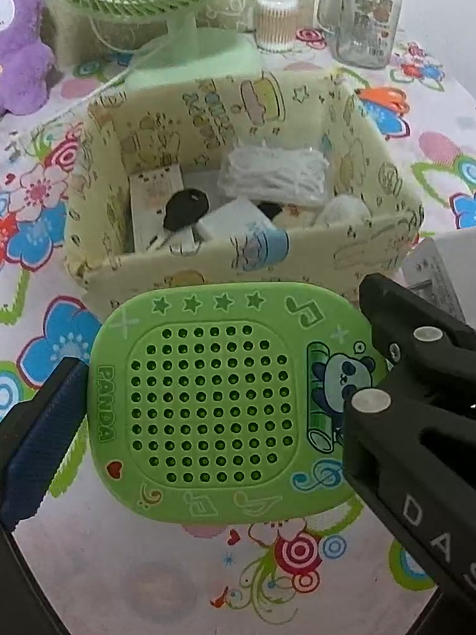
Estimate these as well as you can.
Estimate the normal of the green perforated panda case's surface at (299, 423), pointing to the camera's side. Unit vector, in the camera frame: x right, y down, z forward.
x=-0.01, y=-0.25, z=-0.97

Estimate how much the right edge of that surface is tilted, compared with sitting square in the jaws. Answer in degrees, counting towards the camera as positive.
1

